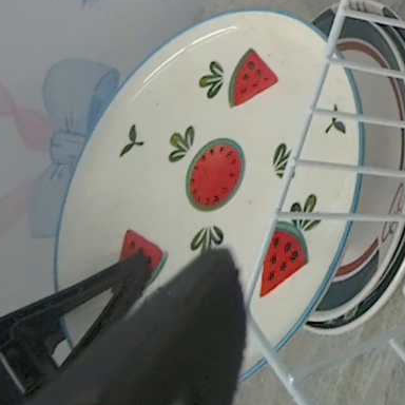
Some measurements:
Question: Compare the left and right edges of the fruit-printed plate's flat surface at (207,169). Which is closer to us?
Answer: Right.

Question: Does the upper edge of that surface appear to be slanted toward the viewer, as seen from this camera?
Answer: No.

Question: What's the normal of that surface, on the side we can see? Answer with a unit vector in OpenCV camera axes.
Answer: (-0.63, -0.13, -0.76)

